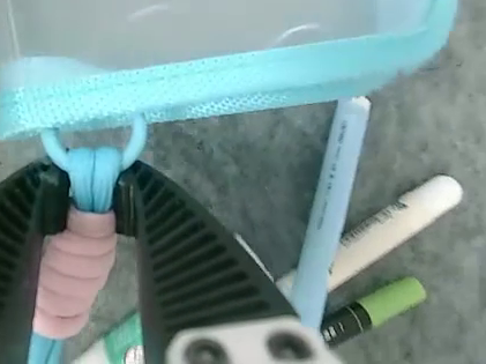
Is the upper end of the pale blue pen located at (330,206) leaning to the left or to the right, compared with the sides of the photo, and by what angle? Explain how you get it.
Ends: upper (359,95); lower (299,323)
Result: 15 deg right
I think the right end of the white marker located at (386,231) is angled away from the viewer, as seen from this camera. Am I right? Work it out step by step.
Ends: right (455,180); left (320,280)
Axis, left to right (right, down, forward): x=0.80, y=-0.59, z=0.12
Result: yes
